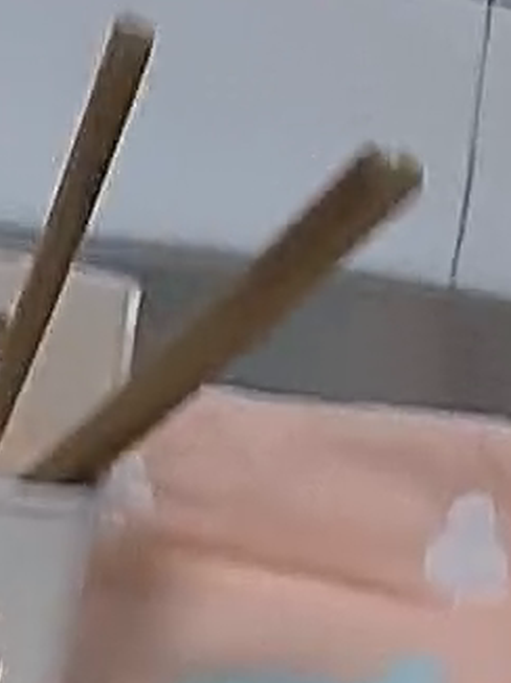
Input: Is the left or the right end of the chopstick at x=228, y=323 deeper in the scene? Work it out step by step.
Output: Ends: left x=42, y=490; right x=408, y=153
Axis, right to left (right, down, forward): x=-0.59, y=0.50, z=0.63
Result: left
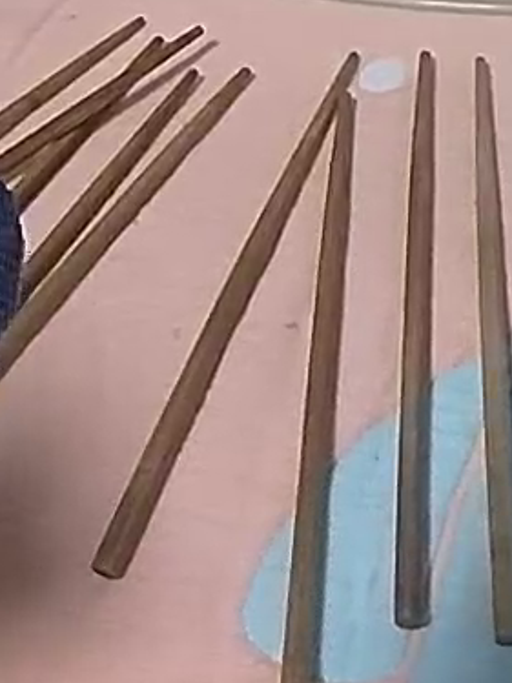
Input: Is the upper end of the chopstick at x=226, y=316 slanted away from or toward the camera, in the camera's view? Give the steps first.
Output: Ends: upper x=353, y=53; lower x=101, y=575
Axis, lower to upper (right, down, forward): x=0.34, y=-0.76, z=0.56
Result: away
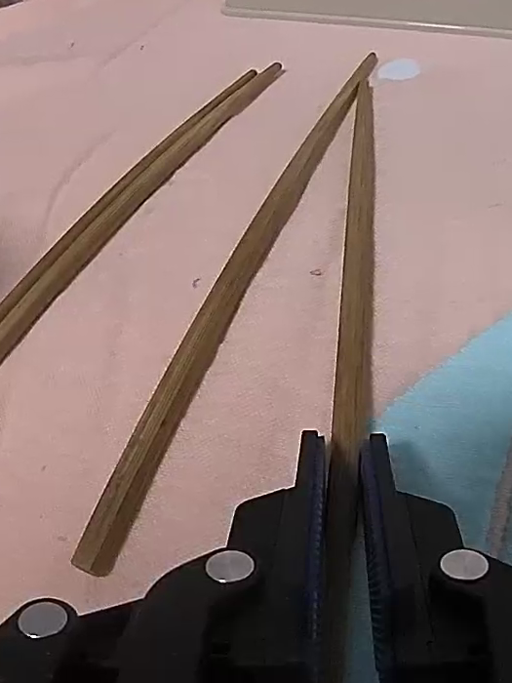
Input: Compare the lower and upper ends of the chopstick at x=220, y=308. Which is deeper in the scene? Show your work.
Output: Ends: upper x=371, y=52; lower x=84, y=571
Axis, lower to upper (right, down, forward): x=0.37, y=-0.76, z=0.53
Result: upper
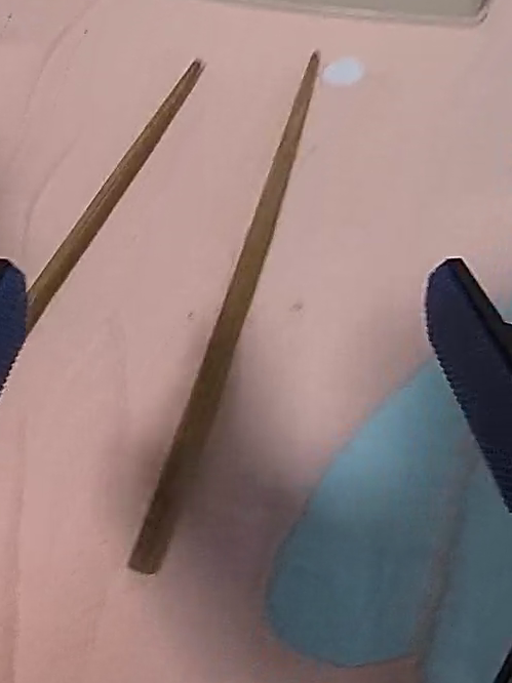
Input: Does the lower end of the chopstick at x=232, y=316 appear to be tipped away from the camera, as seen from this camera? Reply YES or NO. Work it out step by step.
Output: Ends: lower x=139, y=572; upper x=316, y=52
Axis, upper to lower (right, down, forward): x=-0.26, y=0.86, z=-0.43
Result: NO
